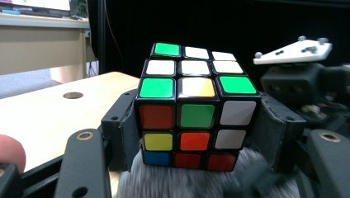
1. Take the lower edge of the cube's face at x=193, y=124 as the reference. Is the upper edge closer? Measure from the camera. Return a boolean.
true
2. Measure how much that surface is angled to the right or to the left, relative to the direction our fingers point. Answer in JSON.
{"direction": "left", "degrees": 1}
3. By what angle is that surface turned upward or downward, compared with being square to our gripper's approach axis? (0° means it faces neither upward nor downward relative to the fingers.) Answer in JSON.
{"direction": "down", "degrees": 17}
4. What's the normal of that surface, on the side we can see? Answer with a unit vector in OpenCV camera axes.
x=-0.01, y=0.56, z=-0.83
